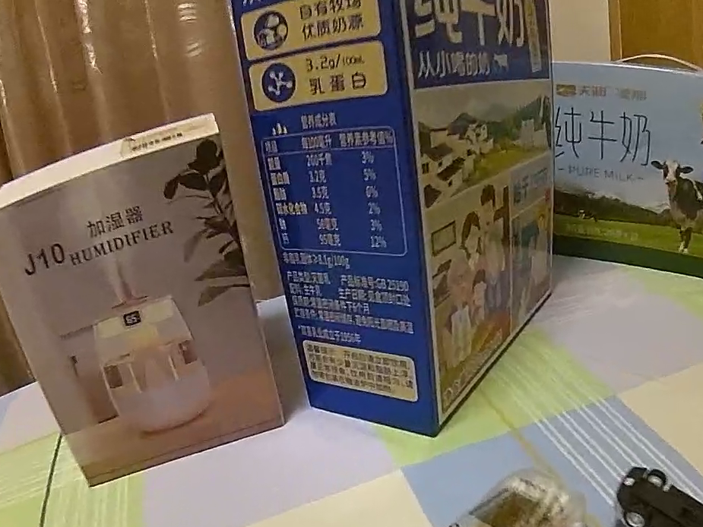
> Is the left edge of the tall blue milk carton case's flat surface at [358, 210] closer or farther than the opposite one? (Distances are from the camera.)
Farther.
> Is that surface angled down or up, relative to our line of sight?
Down.
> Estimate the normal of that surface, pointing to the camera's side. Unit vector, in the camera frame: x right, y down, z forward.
x=-0.53, y=0.35, z=-0.77
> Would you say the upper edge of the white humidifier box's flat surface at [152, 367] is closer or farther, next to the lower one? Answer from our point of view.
Closer.
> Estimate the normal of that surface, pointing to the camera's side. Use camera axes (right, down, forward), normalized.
x=0.26, y=0.28, z=-0.92
